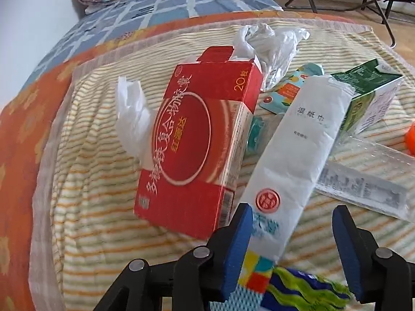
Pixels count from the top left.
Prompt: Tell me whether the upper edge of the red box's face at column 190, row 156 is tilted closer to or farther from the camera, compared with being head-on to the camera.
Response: farther

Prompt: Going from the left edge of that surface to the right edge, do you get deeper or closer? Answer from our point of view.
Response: closer

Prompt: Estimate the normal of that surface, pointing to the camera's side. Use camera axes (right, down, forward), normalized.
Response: [-0.43, -0.25, -0.87]

